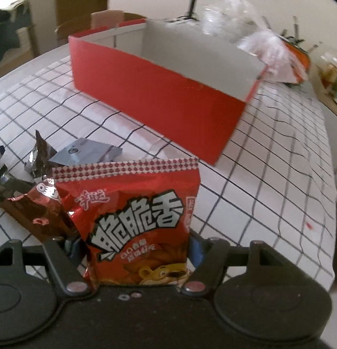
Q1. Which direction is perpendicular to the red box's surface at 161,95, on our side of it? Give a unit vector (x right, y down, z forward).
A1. [-0.56, 0.67, -0.49]

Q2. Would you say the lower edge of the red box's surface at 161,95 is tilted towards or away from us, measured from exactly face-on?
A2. away from us

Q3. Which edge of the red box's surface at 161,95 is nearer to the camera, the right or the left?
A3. the right edge

